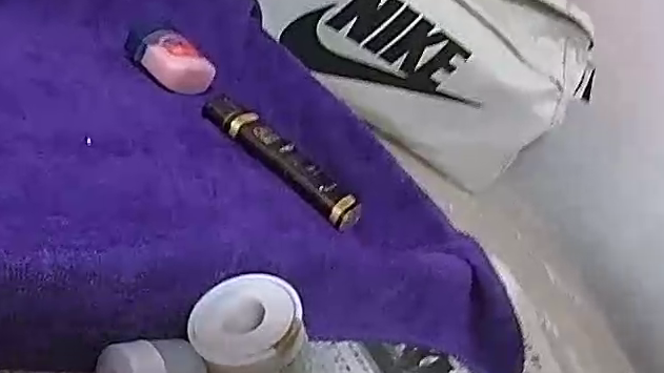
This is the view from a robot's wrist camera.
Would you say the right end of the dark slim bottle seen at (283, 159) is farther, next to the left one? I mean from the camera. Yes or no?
No.
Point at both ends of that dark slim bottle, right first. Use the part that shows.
(354, 224) and (208, 98)
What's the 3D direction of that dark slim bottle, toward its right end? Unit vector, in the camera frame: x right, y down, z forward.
[0.76, 0.64, -0.13]
